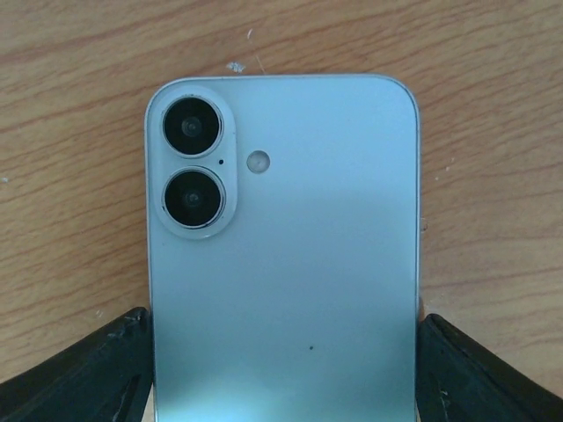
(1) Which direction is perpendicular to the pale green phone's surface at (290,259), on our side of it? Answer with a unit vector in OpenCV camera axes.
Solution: (0.03, 0.05, -1.00)
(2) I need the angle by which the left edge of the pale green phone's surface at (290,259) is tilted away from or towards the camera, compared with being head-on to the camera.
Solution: Towards the camera by 3°.
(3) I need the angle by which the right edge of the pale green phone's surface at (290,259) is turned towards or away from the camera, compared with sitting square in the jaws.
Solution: Away from the camera by 3°.
